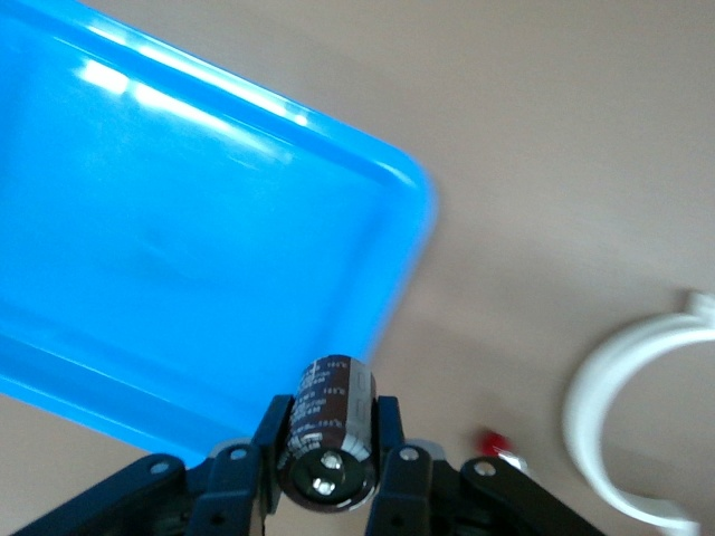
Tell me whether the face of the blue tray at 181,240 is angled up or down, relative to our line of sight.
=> Down.
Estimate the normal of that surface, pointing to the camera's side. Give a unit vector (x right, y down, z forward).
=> (-0.02, 0.21, -0.98)
